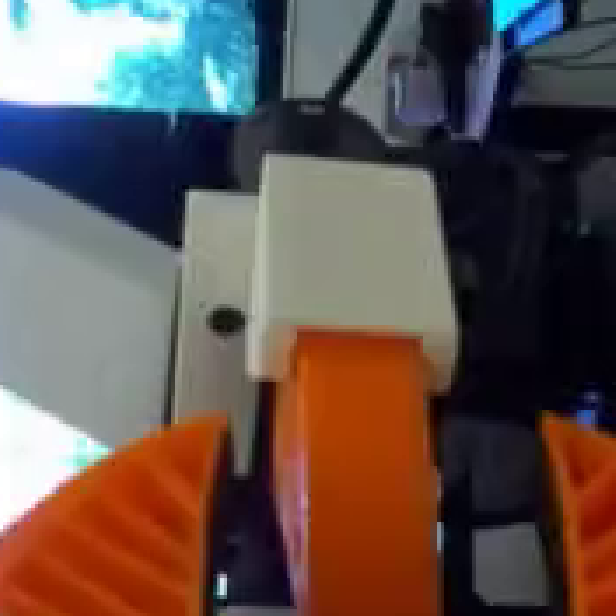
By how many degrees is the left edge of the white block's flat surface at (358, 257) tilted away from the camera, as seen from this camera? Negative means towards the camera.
-6
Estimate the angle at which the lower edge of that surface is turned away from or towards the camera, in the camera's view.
Towards the camera by 55°.
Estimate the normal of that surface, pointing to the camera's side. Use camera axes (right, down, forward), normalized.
(0.03, -0.80, -0.60)
